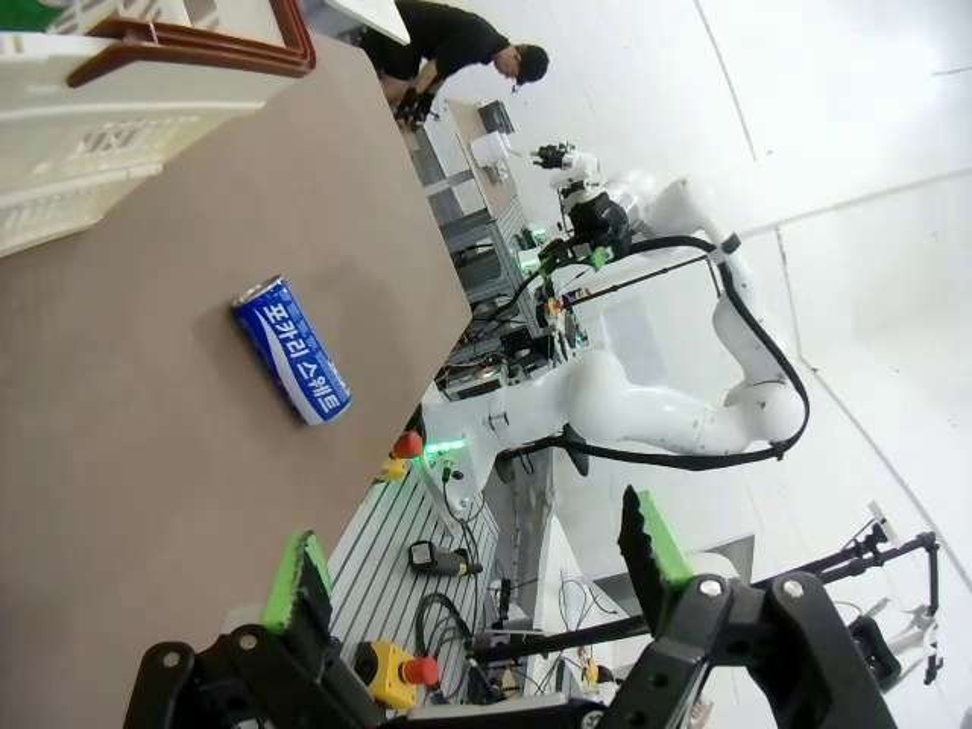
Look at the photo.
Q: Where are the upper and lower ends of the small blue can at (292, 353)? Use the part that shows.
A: (252, 286) and (333, 418)
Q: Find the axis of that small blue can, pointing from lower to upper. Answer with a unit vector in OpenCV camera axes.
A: (-0.40, -0.82, -0.41)
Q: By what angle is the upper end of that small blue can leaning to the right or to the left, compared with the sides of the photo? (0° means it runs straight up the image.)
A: left by 31°
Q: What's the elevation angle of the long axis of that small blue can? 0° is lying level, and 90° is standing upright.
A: 2°
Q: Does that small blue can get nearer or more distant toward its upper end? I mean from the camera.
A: nearer
